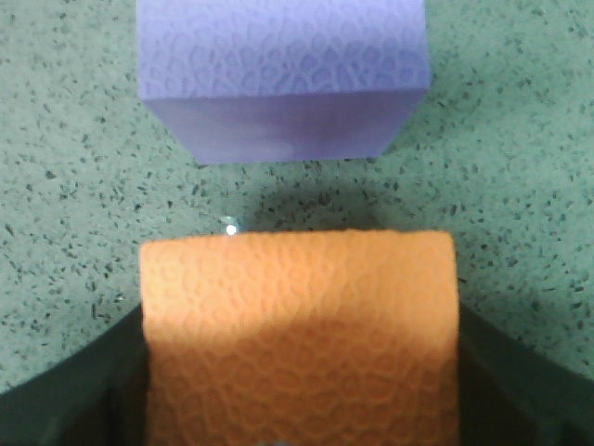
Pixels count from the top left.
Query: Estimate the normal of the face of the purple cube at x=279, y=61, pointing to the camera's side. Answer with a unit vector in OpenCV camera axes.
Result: (-0.02, -0.07, -1.00)
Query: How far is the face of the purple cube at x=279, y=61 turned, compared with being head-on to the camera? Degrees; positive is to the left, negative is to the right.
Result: 3
